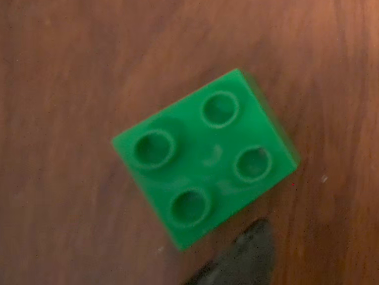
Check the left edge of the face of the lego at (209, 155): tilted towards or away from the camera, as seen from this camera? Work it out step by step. Normal (right, down, forward): x=-0.30, y=0.04, z=-0.95
Result: Away.
